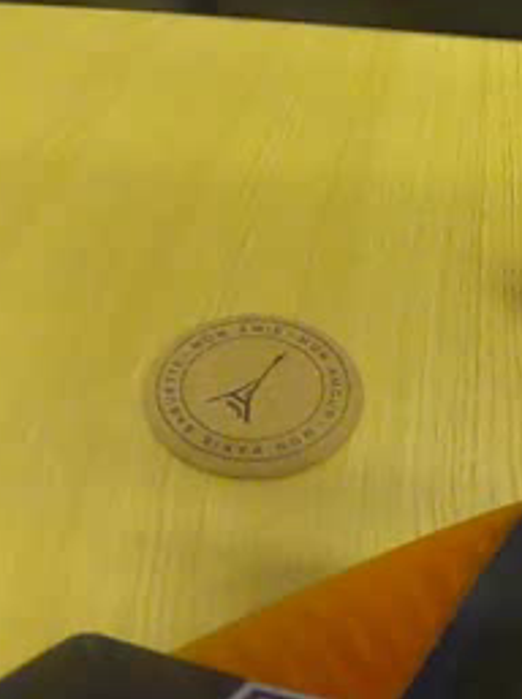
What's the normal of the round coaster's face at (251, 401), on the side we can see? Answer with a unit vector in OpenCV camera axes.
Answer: x=-0.12, y=-0.64, z=-0.76
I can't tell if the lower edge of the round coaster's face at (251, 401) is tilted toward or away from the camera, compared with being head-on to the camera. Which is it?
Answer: toward the camera
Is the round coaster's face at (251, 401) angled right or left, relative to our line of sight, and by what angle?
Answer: 10° left
